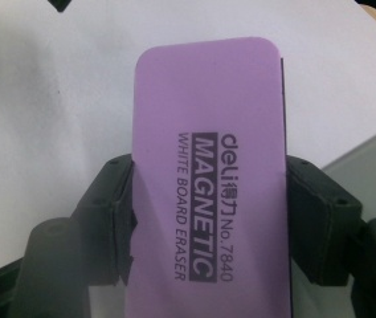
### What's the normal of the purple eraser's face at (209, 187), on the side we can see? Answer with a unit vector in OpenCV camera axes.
x=-0.16, y=-0.16, z=-0.97

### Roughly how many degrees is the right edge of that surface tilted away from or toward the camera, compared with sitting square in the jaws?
11 deg toward

